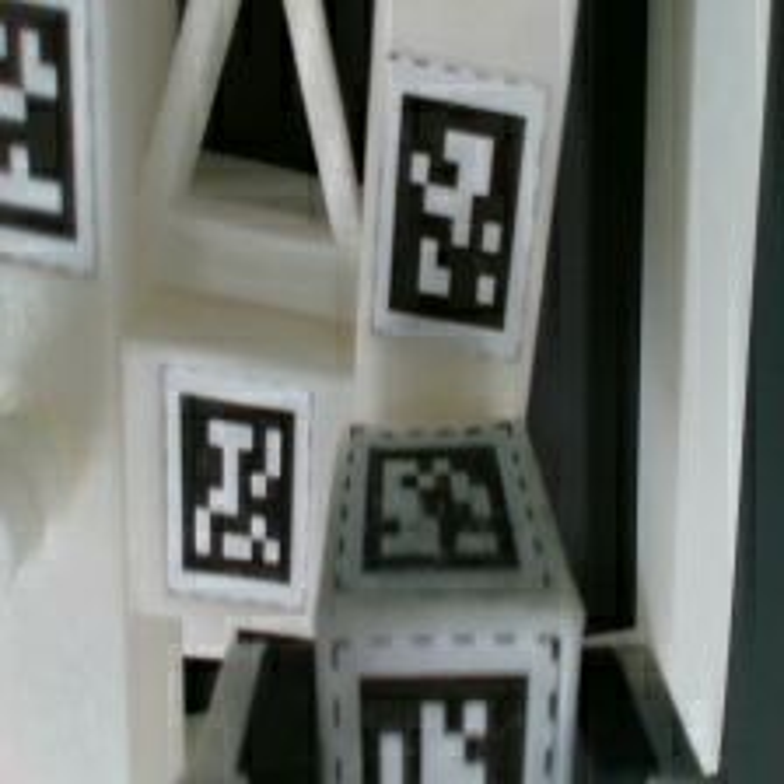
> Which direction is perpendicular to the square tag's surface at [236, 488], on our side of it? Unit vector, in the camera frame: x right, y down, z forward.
[0.00, 0.36, -0.93]
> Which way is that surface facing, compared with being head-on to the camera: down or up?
down
